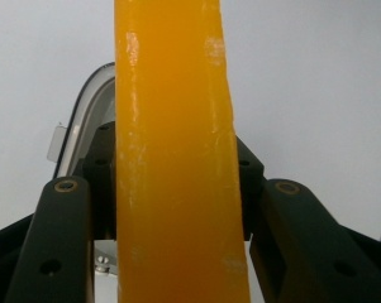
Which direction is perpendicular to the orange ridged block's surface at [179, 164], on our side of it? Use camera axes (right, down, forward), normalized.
[0.19, -0.17, -0.97]
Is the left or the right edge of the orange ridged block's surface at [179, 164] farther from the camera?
right
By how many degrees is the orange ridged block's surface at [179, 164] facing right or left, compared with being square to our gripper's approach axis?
1° right
